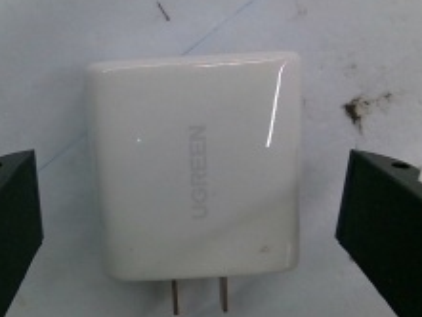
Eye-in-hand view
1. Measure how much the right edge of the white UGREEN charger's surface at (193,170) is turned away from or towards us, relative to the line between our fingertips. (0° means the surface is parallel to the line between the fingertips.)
towards us by 1°
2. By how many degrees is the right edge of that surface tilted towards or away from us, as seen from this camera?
away from us by 5°
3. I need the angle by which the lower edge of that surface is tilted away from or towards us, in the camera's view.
away from us by 10°
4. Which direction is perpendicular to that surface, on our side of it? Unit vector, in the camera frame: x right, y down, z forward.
x=0.13, y=0.14, z=-0.98
